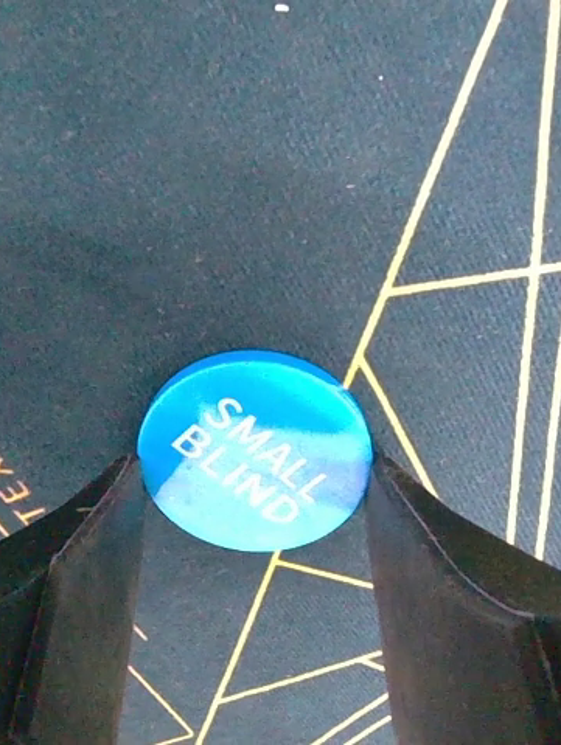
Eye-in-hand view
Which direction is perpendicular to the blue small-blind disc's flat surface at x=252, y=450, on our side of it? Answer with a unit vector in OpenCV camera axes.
x=-0.03, y=0.44, z=-0.90

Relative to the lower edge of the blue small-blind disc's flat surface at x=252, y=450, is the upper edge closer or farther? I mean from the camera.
Closer

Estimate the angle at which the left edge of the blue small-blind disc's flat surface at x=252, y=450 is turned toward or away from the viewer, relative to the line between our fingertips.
Away by 2 degrees

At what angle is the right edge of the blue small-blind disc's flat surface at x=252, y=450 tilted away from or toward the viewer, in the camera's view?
Toward by 5 degrees

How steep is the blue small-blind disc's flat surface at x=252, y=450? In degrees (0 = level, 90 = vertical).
3 degrees

